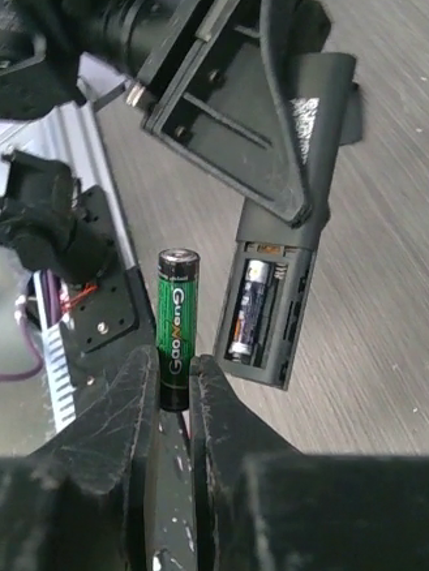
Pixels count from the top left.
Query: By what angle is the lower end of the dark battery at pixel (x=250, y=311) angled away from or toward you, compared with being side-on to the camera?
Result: toward me by 4°
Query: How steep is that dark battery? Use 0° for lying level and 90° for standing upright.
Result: 13°
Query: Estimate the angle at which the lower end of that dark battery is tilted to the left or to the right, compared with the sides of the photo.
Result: to the left by 11°
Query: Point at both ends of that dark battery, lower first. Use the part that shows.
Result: (x=240, y=362) and (x=259, y=260)
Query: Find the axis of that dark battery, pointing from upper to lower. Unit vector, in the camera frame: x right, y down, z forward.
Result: x=-0.19, y=0.98, z=-0.10
